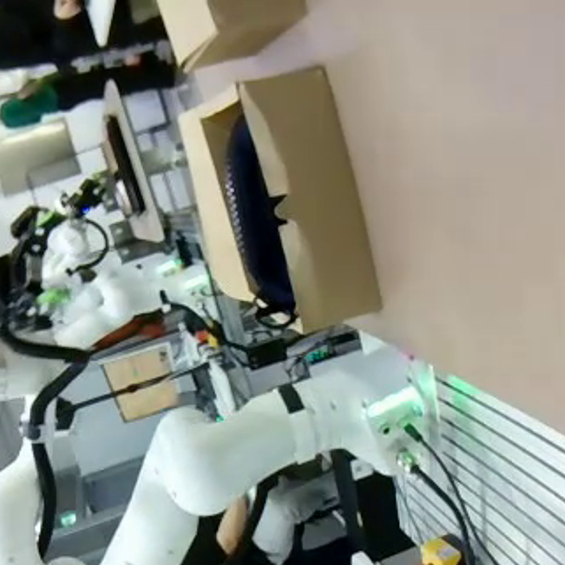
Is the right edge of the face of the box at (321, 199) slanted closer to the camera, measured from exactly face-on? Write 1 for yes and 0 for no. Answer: 0
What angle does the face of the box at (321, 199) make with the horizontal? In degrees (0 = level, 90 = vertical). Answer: 88 degrees
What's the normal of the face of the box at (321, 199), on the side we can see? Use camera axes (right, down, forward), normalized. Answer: x=0.34, y=0.14, z=-0.93
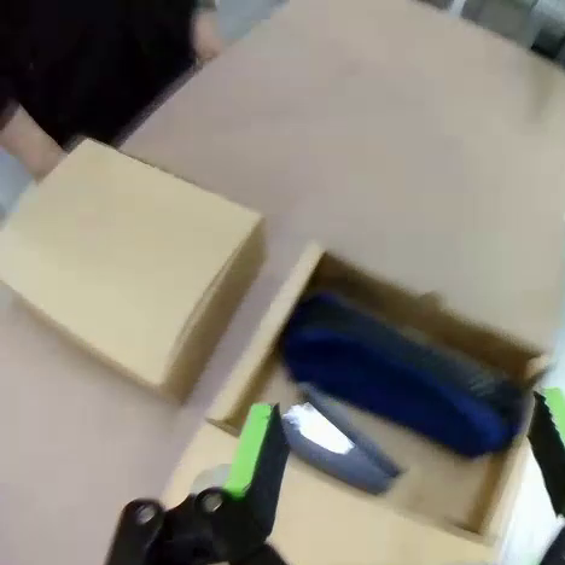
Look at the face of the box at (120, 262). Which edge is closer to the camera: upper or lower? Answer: the lower edge
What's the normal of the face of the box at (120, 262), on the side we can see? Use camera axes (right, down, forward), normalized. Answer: x=-0.01, y=-0.44, z=-0.90
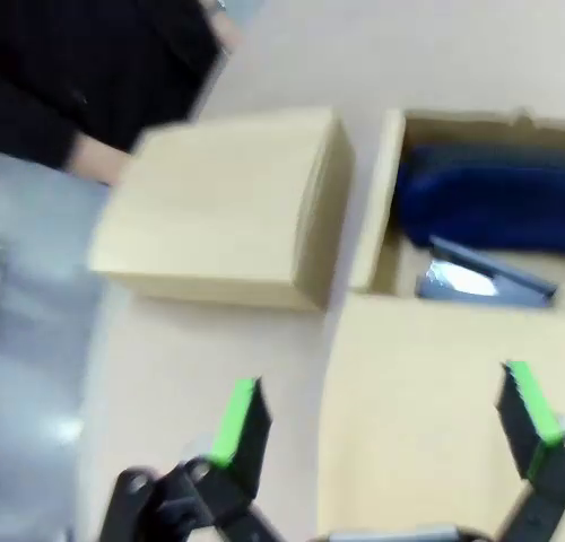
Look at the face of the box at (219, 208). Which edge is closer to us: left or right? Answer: the right edge
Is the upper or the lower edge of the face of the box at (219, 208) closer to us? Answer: the lower edge
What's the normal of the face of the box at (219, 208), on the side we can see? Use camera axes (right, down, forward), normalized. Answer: x=-0.37, y=-0.37, z=-0.85
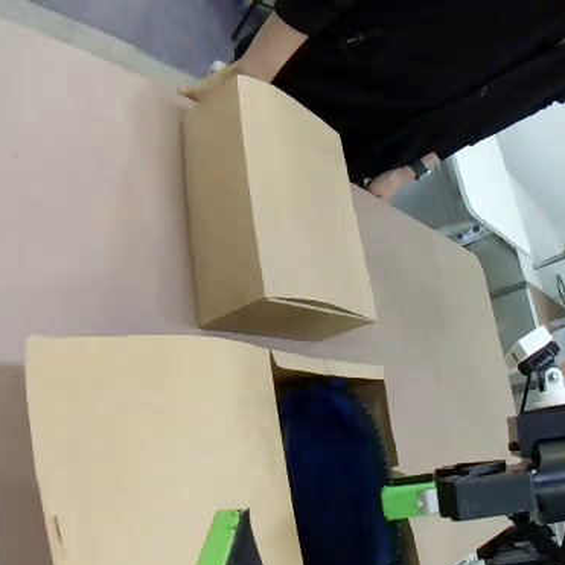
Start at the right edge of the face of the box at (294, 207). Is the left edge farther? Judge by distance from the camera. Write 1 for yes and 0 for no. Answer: 0
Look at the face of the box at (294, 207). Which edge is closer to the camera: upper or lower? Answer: the lower edge
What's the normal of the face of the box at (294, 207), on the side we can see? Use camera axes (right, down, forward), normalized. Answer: x=0.73, y=-0.32, z=-0.60
